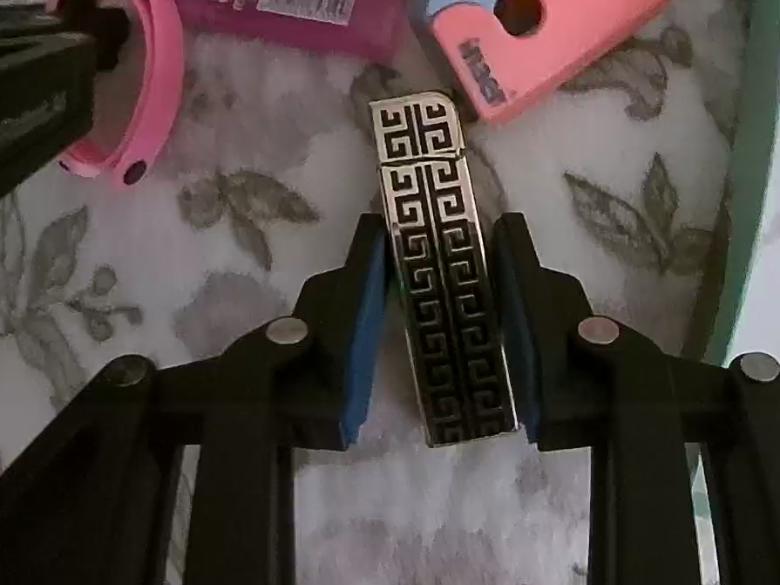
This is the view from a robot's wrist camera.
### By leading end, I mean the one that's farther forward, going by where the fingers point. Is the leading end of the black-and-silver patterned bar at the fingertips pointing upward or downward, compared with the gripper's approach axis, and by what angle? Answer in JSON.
{"direction": "up", "degrees": 57}

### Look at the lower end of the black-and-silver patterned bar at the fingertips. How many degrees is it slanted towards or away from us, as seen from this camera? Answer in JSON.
{"direction": "away", "degrees": 1}

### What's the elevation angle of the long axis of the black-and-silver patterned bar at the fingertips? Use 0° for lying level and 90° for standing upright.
1°

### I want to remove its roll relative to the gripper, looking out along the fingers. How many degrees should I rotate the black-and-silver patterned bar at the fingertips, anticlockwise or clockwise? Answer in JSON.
{"turn": "clockwise", "degrees": 13}

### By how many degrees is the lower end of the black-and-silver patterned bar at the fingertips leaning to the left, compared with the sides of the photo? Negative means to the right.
-11

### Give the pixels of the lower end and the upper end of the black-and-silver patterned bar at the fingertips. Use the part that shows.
477,440 and 407,95

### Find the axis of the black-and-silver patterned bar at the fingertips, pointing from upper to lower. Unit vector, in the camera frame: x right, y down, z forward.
(0.18, 0.98, 0.04)

